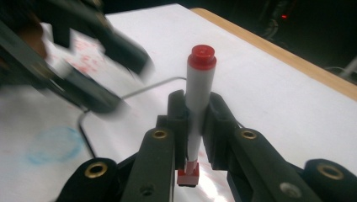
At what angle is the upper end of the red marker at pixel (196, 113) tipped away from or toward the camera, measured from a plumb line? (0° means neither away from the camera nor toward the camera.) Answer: 5° away
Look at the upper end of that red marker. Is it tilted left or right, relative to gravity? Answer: left
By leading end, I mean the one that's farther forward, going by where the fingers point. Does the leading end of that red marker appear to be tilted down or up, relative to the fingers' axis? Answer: down
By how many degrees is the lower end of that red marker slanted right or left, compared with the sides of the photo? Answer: 5° left
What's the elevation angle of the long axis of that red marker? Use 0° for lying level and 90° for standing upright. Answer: 81°
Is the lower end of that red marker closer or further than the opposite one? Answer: further
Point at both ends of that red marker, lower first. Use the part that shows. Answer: (190, 185) and (202, 44)
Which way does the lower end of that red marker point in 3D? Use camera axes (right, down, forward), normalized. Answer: (0.00, 0.79, 0.61)
